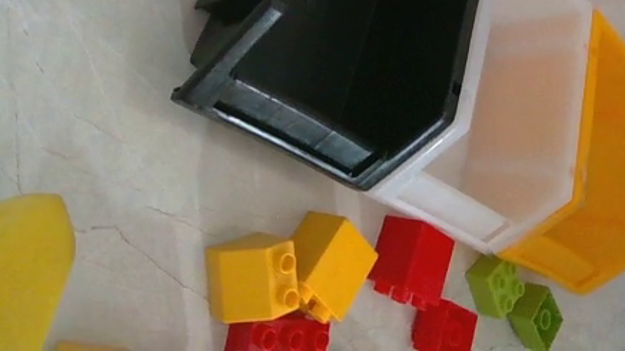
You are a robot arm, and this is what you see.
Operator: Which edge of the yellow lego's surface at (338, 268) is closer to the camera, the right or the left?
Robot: Left.
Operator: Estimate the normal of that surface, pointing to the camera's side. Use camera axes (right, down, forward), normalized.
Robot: (0.61, 0.07, -0.79)
